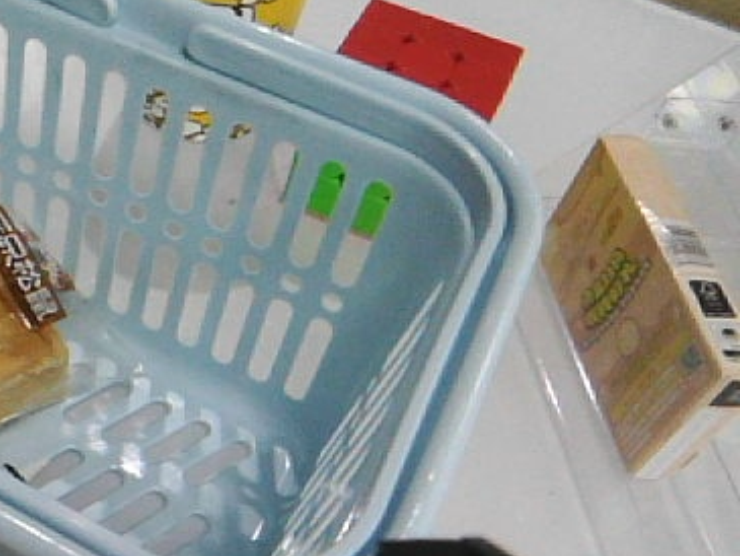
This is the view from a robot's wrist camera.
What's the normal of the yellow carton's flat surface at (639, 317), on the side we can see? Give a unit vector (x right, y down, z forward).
[-0.94, -0.05, -0.35]
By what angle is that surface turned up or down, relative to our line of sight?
up by 4°
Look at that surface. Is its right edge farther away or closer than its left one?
closer
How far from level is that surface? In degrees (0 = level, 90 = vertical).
90°
